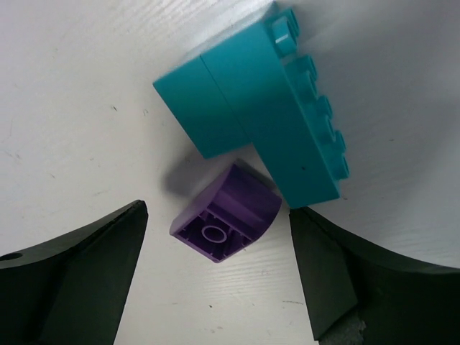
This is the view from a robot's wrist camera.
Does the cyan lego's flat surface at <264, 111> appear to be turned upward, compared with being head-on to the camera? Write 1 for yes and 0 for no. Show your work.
Normal (right, down, forward): x=-0.21, y=0.62, z=-0.76
Result: 0
